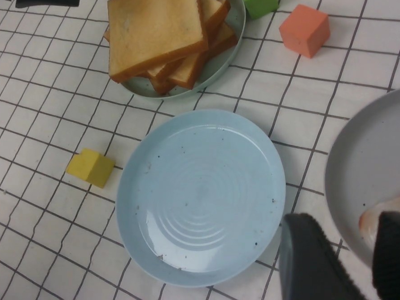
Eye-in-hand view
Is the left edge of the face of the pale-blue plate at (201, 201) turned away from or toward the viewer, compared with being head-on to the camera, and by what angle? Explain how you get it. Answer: Normal (right, down, forward): (-0.37, -0.37, -0.85)
Result: Away from the viewer by 22°.
